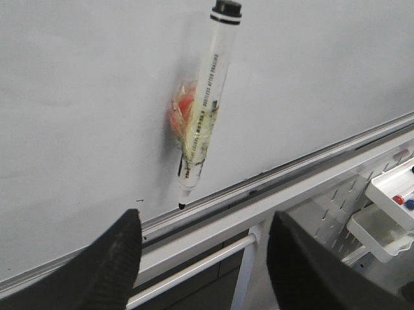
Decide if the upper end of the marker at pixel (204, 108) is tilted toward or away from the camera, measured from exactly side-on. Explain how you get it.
Ends: upper (232, 1); lower (179, 208)
Axis, lower to upper (right, down, forward): x=0.23, y=-0.82, z=-0.53
Result: Toward
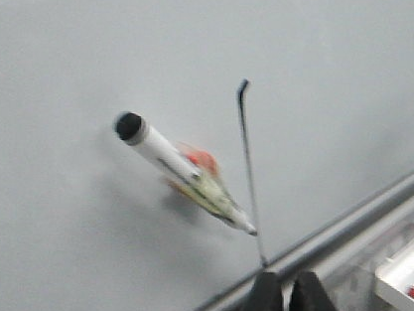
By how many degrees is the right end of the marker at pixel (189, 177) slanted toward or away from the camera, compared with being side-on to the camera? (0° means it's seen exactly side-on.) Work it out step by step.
Ends: right (256, 235); left (119, 117)
Axis, left to right (right, down, forward): x=0.52, y=0.52, z=0.68
Result: 45° away
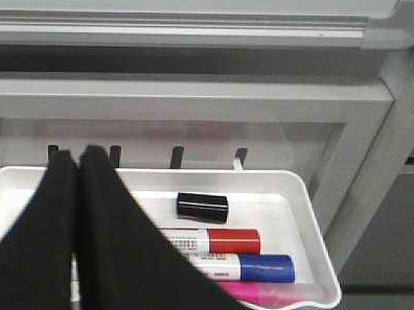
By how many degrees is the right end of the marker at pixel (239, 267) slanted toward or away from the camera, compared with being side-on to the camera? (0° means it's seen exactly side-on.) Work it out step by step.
Ends: right (294, 269); left (186, 264)
Axis, left to right (right, down, forward): x=0.99, y=0.01, z=0.14
Result: 11° away
